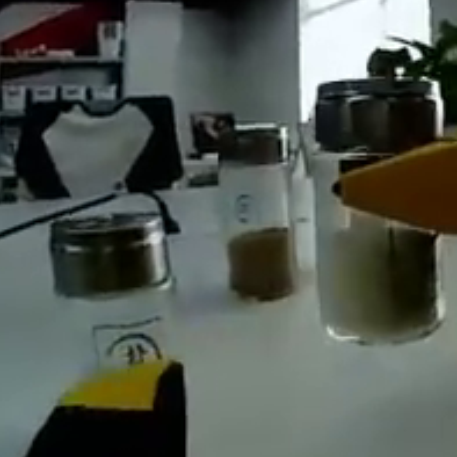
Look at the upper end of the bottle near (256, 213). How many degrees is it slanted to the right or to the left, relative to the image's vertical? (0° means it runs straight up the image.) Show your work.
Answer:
Ends: upper (250, 125); lower (265, 301)
Result: Left by 5°
